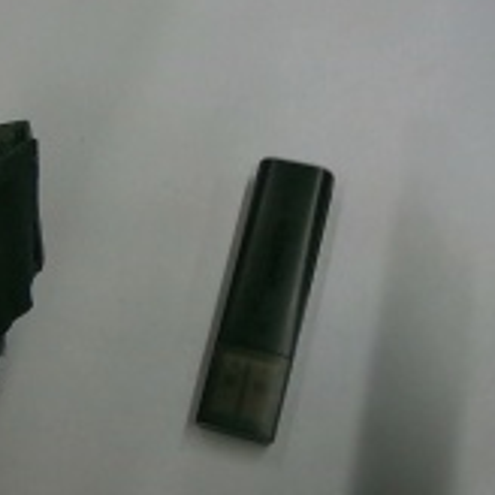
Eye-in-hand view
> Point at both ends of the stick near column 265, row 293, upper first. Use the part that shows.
column 293, row 160 and column 235, row 438
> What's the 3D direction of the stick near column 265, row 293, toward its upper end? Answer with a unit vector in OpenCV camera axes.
(0.21, -0.91, 0.36)
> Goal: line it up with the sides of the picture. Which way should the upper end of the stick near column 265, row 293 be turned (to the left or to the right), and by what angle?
turn it 12° left
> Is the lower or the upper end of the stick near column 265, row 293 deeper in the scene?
upper
